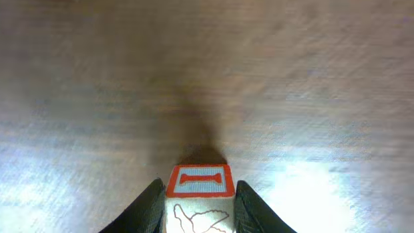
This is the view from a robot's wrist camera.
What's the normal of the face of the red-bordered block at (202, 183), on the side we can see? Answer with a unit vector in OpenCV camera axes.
[0.00, -0.97, -0.26]
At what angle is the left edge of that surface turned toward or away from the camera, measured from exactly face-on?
0 deg
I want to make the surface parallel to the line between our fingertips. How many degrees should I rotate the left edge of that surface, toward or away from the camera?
turn it 1 deg toward the camera
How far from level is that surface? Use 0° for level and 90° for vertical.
89 deg
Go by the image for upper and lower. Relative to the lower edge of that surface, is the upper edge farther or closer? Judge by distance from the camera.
farther
